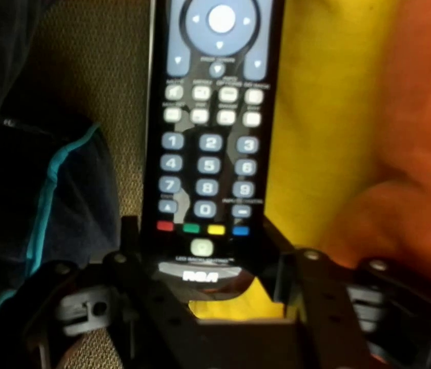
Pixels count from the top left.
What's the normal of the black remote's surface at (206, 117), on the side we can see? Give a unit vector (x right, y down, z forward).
x=0.19, y=0.19, z=-0.96

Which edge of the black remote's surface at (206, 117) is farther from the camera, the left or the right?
the right edge

